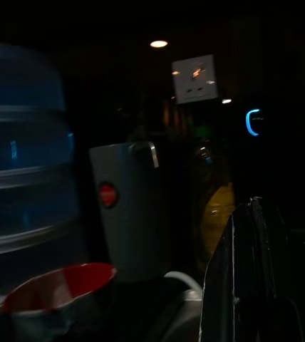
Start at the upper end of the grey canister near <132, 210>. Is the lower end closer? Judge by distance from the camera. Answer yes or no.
no
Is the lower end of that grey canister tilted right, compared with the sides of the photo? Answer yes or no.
yes
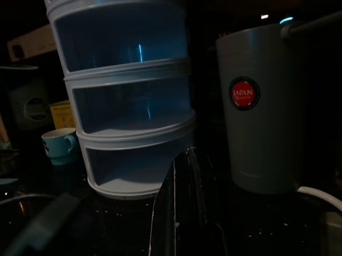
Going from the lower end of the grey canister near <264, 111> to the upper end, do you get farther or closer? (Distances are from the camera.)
closer
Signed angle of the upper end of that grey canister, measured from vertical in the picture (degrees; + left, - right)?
3
